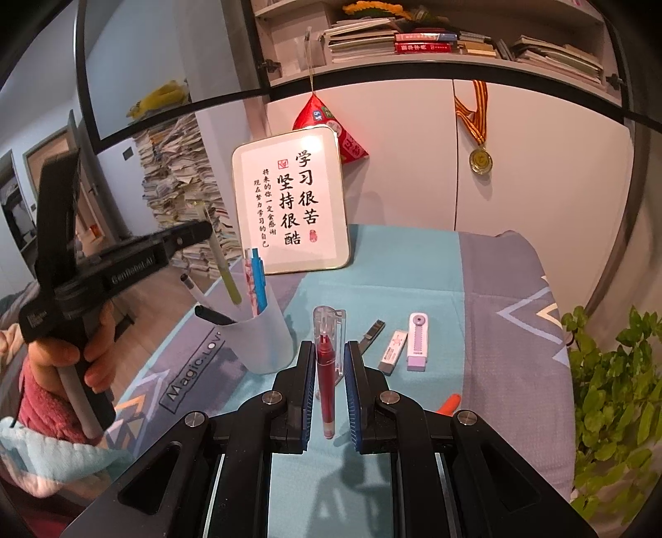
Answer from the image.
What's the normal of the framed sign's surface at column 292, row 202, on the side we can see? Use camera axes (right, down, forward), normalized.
[-0.16, 0.21, -0.96]
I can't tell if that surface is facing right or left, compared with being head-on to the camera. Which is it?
Left.
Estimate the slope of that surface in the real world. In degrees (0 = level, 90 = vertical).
65°.
